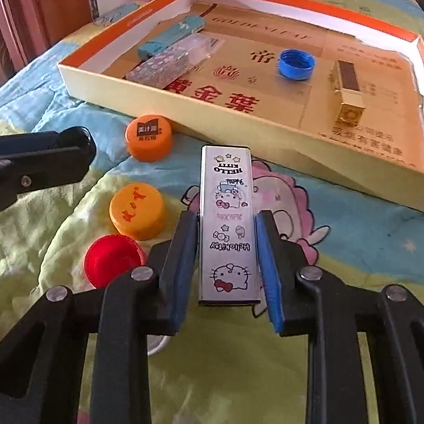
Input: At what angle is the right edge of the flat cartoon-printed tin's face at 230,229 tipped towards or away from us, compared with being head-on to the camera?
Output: away by 4 degrees
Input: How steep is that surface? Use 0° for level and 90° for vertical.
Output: 2 degrees
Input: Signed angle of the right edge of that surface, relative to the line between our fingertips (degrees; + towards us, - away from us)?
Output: -3
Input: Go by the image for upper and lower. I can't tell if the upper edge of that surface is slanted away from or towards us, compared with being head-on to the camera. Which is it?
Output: away
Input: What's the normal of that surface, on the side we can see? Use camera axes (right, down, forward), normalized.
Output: [0.01, -0.45, -0.89]
